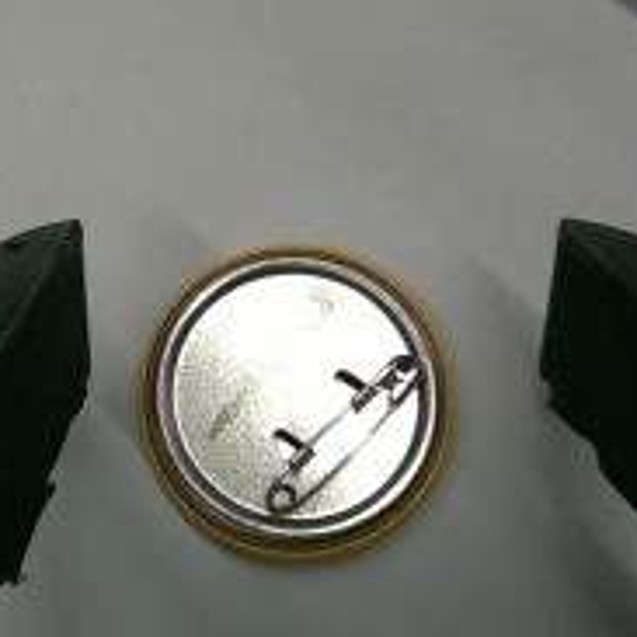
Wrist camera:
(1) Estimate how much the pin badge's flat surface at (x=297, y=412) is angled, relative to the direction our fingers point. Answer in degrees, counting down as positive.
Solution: -42
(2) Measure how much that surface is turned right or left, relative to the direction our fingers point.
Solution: 4 degrees left
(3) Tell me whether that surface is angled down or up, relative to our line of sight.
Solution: up
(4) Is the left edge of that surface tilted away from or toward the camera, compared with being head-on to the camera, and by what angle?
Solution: 1 degree toward
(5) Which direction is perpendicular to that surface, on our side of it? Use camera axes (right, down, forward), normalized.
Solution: [0.04, -0.28, -0.96]
